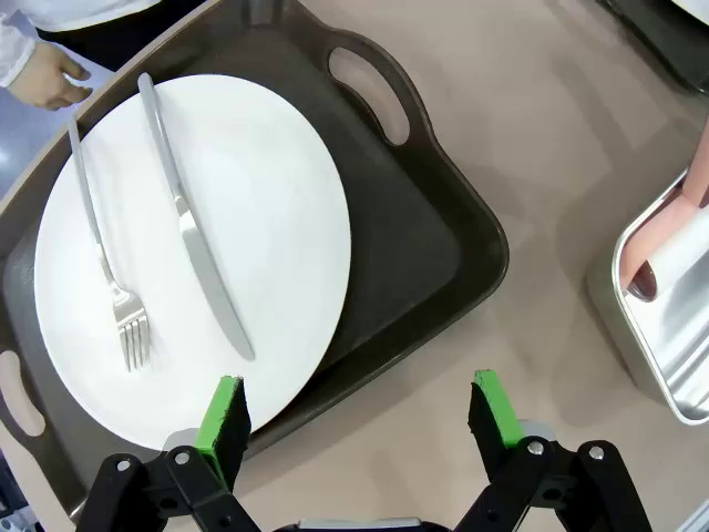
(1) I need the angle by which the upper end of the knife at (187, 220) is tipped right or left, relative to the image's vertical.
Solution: left by 20°
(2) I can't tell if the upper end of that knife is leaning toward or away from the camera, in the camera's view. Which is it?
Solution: away
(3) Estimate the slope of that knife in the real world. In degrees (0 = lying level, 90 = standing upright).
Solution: 5°
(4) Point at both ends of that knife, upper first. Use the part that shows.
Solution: (142, 73) and (246, 362)
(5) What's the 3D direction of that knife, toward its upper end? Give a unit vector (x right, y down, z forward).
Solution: x=-0.42, y=-0.90, z=0.08
